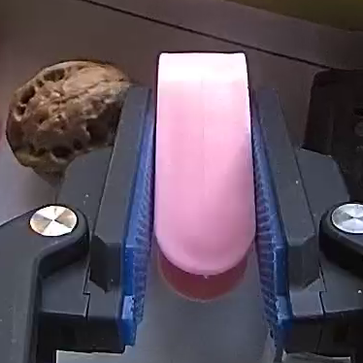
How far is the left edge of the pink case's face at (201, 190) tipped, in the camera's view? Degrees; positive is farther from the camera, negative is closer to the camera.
6
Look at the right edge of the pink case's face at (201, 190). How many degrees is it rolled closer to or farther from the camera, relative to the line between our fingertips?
7 degrees closer to the camera.
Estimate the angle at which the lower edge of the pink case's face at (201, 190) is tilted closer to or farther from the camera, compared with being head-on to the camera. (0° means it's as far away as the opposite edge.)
12 degrees closer to the camera.
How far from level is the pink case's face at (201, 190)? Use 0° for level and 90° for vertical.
3 degrees.
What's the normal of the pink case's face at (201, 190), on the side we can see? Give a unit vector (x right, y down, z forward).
[-0.13, -0.22, -0.97]
